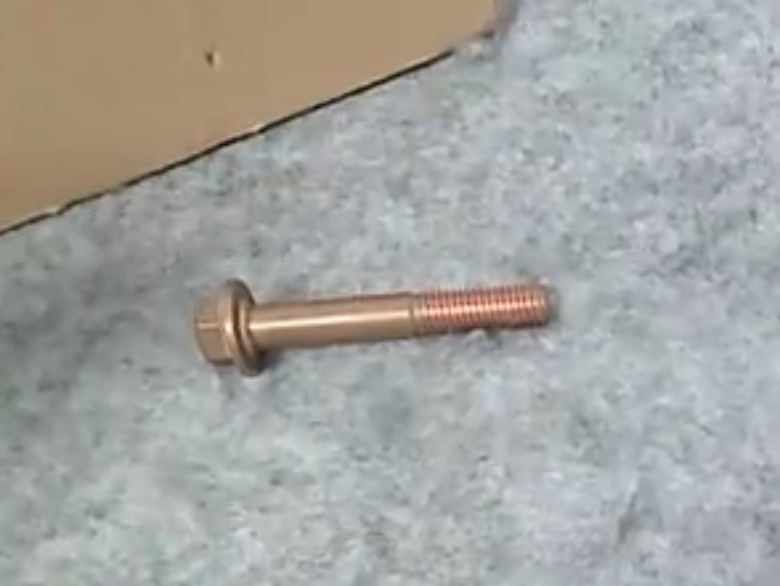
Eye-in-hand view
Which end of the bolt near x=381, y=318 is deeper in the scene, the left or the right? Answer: left
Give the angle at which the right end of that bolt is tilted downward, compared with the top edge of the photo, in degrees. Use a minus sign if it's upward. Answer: -5
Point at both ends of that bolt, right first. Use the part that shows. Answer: x=553, y=303 and x=194, y=333
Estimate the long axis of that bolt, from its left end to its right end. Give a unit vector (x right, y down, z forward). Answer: (0.98, -0.12, -0.17)
